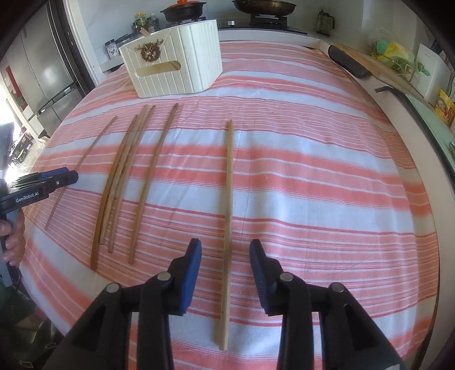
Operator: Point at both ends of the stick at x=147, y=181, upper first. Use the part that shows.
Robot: x=177, y=103 and x=130, y=263
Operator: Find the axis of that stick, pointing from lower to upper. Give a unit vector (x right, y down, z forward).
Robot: x=0.02, y=-0.84, z=0.54
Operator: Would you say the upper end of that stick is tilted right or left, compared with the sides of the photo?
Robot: Right
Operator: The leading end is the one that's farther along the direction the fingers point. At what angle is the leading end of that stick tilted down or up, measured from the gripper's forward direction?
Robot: 47 deg up
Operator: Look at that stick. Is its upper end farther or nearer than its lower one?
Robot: Farther
